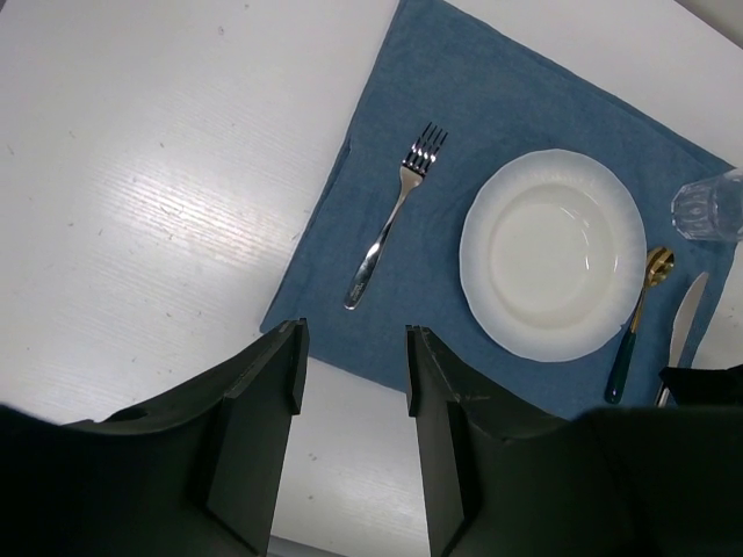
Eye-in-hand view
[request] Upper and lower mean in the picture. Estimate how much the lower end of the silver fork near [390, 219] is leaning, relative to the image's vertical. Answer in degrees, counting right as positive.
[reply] -26
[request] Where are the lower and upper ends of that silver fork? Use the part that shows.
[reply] [347, 308] and [436, 125]
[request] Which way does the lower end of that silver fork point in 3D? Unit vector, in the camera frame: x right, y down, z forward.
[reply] (-0.44, 0.90, -0.06)
